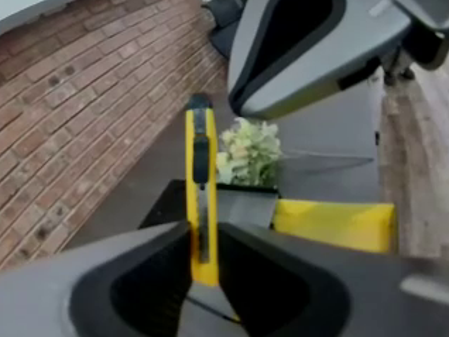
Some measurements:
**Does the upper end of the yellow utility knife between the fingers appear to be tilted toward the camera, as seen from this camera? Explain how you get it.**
Ends: upper (197, 93); lower (205, 285)
Axis, lower to upper (right, down, forward): x=-0.04, y=-0.99, z=-0.10
Result: Yes.

